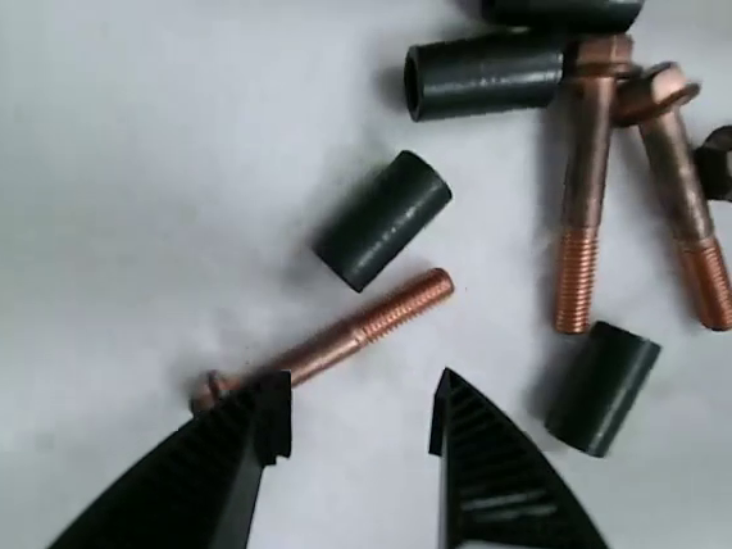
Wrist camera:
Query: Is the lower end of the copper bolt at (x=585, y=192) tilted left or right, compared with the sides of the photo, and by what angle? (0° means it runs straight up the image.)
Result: 6° left
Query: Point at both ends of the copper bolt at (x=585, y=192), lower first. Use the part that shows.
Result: (x=570, y=333) and (x=600, y=36)
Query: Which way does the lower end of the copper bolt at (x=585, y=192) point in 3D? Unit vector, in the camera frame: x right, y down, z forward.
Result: (-0.01, 0.98, 0.19)
